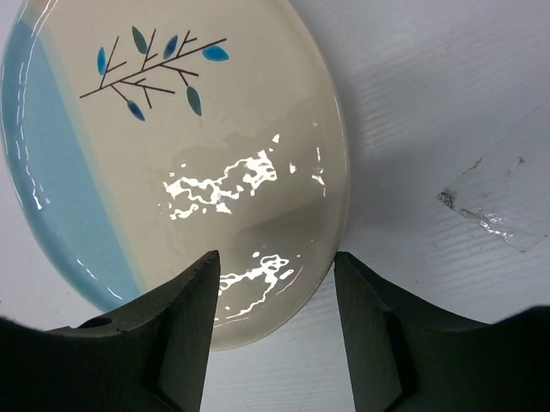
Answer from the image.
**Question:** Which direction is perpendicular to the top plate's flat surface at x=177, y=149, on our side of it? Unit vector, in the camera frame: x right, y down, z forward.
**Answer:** [-0.32, 0.26, -0.91]

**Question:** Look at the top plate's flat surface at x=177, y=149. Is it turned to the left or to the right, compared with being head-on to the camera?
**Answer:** Left

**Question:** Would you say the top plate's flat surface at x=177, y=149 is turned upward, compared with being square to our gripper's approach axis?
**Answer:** Yes

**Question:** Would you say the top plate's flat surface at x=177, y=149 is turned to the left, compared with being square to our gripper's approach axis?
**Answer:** Yes

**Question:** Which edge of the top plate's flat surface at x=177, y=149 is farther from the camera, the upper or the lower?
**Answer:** Lower

